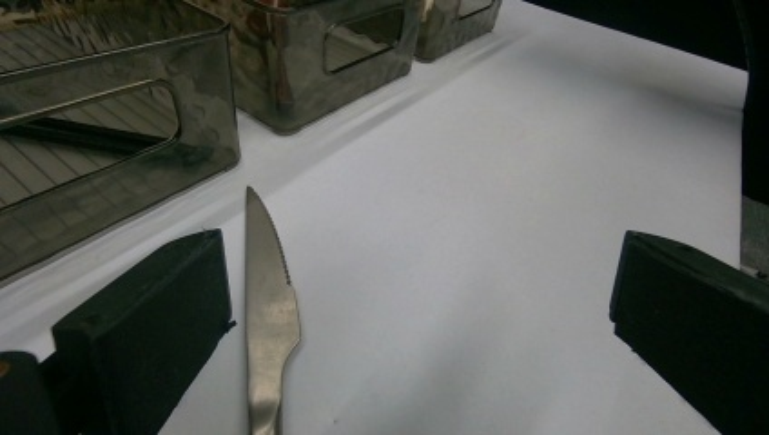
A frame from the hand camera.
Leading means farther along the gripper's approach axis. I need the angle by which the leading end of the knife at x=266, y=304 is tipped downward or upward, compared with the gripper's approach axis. 29° upward.
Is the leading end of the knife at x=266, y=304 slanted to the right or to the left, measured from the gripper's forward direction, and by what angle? 17° to the left.
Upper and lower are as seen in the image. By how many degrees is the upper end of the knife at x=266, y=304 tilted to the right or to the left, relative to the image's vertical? 4° to the left.
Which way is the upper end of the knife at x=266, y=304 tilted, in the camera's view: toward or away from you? Away from me.
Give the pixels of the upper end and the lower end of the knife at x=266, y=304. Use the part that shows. x=259, y=187 and x=275, y=434
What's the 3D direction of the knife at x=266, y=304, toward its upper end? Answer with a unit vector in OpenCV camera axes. [-0.25, -0.70, 0.67]
